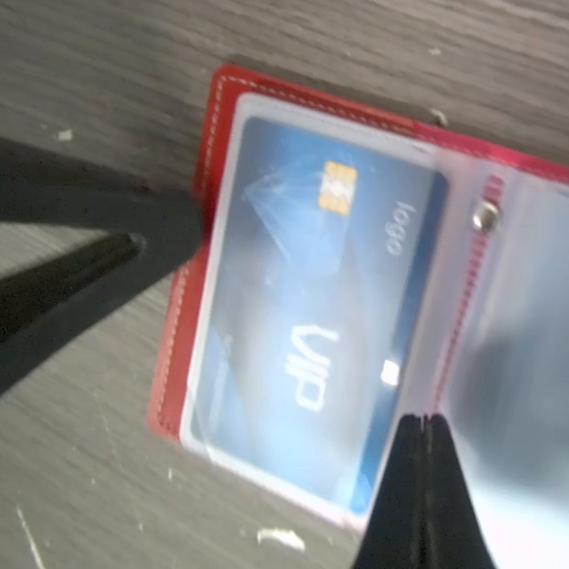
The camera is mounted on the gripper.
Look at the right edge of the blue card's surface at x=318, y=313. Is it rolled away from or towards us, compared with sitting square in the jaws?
Towards.
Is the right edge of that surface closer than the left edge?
Yes.
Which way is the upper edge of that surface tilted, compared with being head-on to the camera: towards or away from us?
Towards.
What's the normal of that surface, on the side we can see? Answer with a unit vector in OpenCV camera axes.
[-0.51, 0.29, -0.81]
